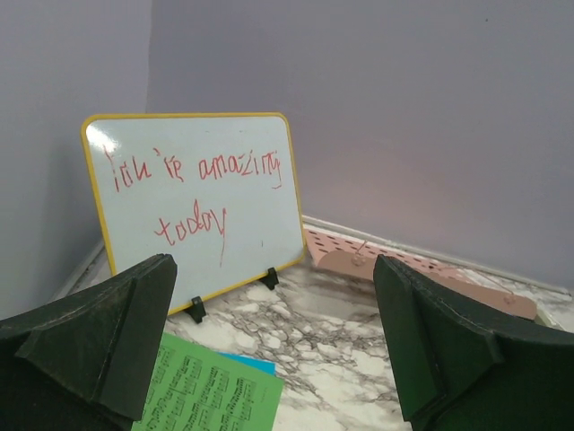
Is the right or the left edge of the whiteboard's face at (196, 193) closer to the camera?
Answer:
Left
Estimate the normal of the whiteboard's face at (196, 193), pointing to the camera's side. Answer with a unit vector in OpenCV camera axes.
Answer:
(0.68, 0.00, -0.74)
